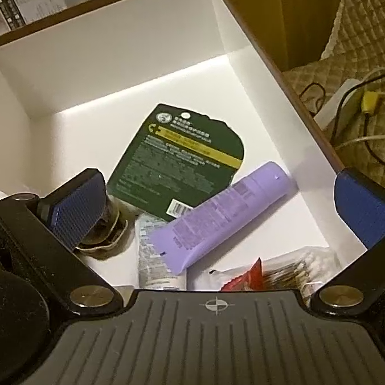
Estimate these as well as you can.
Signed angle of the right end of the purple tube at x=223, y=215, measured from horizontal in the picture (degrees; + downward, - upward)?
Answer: -35
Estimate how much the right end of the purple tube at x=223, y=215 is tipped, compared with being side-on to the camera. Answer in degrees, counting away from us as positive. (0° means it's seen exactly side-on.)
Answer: 6
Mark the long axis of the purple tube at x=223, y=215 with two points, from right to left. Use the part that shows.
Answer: x=285, y=170 and x=160, y=258
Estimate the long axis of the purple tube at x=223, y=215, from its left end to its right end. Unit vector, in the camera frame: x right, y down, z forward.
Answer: (0.82, -0.57, 0.07)
